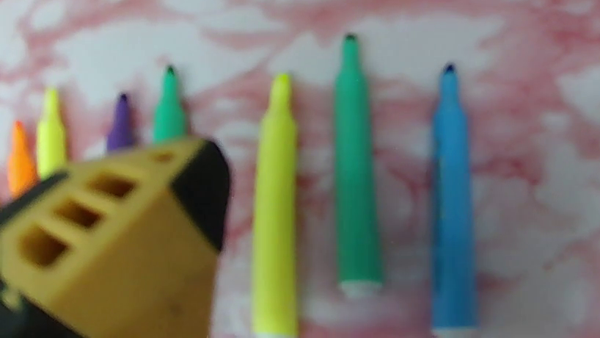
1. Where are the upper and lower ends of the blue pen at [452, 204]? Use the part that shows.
[448, 65] and [454, 335]
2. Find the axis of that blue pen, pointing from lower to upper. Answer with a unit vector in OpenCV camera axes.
[0.16, -0.91, 0.38]
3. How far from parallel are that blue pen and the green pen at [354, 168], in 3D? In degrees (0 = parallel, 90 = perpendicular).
7°
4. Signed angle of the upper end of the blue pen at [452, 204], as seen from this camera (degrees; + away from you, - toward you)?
21
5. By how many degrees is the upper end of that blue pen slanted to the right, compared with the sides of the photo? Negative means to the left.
-1
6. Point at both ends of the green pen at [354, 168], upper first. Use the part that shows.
[350, 34] and [364, 296]
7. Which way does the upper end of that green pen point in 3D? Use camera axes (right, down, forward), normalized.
[0.04, -0.91, 0.42]
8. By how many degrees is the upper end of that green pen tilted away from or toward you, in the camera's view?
27° away
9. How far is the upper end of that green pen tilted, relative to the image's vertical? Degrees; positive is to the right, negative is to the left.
-3
